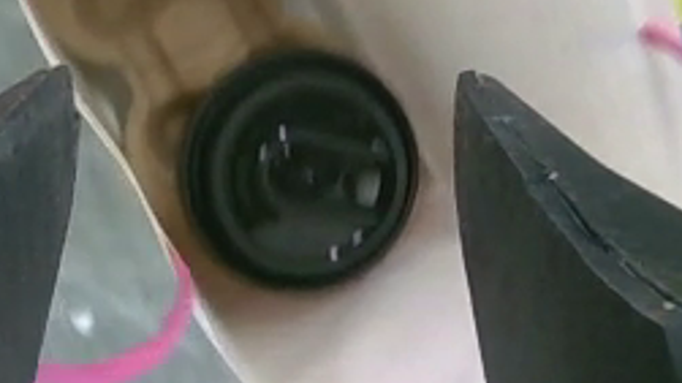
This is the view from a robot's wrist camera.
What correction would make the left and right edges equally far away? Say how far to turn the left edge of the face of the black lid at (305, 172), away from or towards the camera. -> Turn it 11° away from the camera.
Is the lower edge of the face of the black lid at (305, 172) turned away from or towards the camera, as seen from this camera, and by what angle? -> 4° away.
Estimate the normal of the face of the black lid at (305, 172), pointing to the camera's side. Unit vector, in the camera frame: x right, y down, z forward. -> (0.22, 0.08, -0.97)
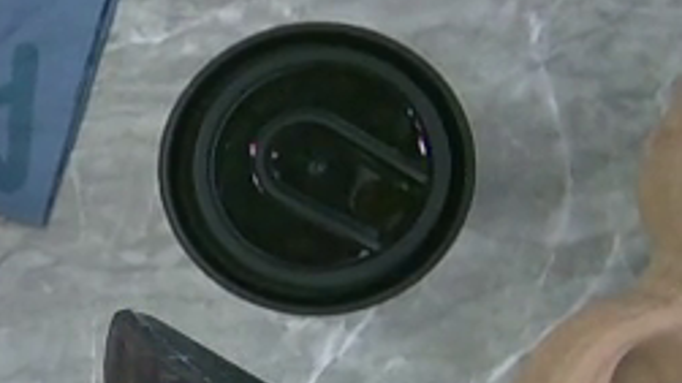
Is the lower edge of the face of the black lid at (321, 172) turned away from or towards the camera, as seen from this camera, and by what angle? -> 3° towards.
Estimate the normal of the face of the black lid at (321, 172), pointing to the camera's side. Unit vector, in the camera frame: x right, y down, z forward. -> (0.12, -0.03, -0.99)
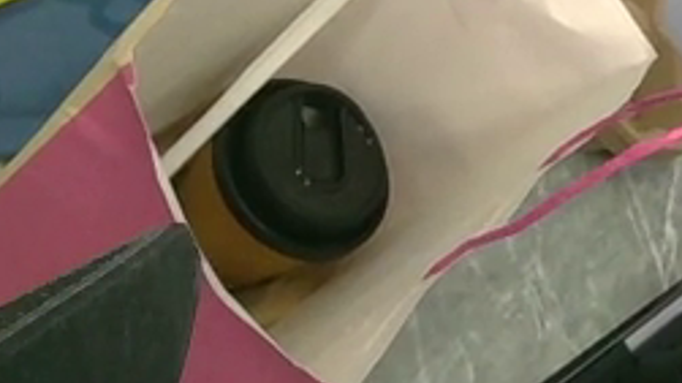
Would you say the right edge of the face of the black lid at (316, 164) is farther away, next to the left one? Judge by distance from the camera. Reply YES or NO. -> YES
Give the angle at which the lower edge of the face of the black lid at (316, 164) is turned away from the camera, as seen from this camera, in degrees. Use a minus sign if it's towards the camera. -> -23
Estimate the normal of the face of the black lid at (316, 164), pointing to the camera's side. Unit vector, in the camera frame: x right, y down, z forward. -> (0.49, -0.32, -0.81)
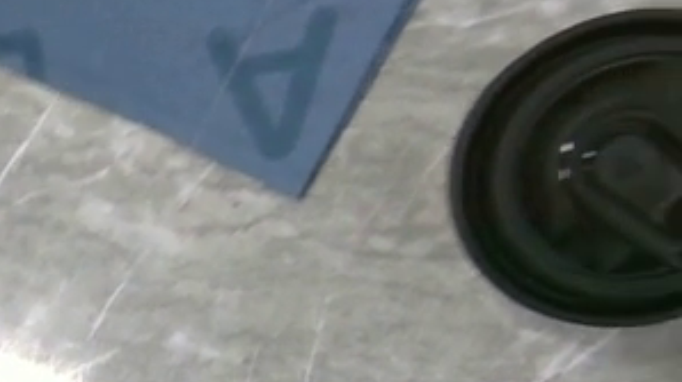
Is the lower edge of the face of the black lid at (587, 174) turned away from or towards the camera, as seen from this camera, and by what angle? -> 2° towards.
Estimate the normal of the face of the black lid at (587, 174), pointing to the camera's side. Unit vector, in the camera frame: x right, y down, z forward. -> (-0.02, -0.03, -1.00)
